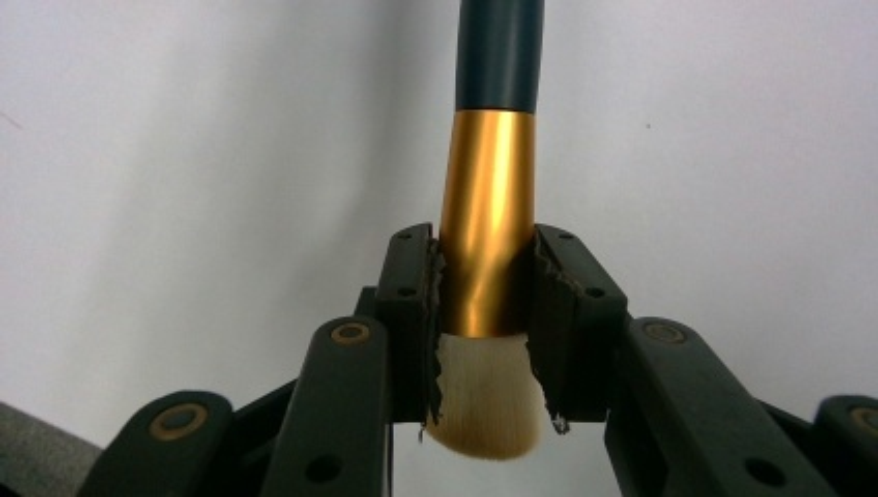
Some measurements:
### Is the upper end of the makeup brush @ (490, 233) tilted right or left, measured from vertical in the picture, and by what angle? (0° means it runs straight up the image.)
3° right

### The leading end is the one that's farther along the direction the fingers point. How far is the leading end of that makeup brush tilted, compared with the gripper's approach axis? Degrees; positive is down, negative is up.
-74

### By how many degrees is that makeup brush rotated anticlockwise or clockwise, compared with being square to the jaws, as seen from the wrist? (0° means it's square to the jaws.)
3° clockwise

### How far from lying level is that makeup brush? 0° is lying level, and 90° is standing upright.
12°

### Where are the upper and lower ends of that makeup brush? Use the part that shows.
(501, 0) and (479, 457)

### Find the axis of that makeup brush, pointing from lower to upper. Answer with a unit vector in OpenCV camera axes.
[0.05, -1.00, -0.03]

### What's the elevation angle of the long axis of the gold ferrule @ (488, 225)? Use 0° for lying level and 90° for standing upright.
13°

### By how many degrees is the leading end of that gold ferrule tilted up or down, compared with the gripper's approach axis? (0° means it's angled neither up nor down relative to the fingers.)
73° up

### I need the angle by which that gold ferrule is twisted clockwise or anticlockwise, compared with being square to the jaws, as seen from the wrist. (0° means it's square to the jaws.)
2° clockwise

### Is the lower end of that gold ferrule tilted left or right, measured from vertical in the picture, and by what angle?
2° left

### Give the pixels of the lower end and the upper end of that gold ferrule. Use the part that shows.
(485, 337) and (491, 110)

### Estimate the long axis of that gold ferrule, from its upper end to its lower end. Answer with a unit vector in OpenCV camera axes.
[-0.03, 1.00, 0.01]

